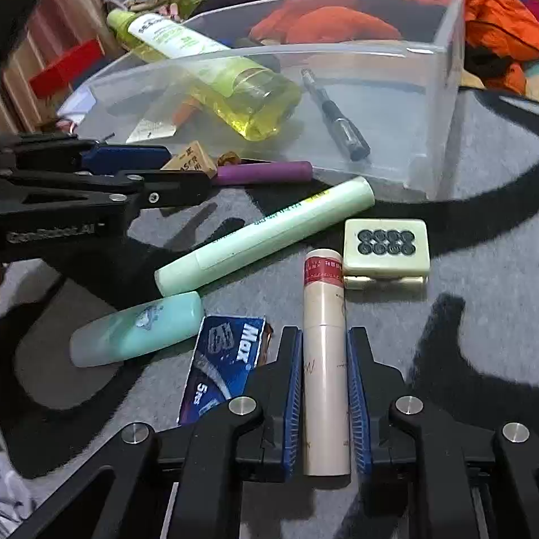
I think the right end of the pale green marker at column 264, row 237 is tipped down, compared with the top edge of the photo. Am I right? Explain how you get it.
Ends: right column 371, row 189; left column 158, row 288
Result: no
